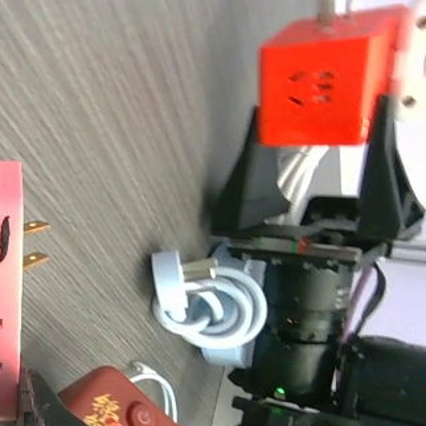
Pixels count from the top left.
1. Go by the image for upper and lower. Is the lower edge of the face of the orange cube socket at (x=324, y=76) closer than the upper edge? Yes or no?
No
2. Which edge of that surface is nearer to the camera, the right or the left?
Right
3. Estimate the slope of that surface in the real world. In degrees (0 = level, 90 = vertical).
88°
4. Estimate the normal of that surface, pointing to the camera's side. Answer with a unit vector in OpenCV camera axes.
x=-0.39, y=0.36, z=-0.84
